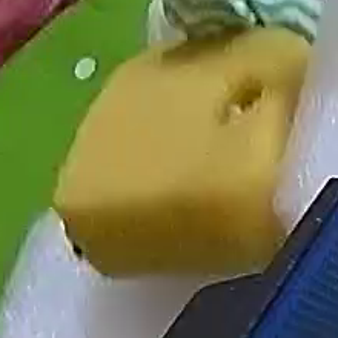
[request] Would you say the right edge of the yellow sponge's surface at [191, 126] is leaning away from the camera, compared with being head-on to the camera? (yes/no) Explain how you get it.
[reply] Normal (right, down, forward): [-0.35, -0.77, -0.53]
Result: No.
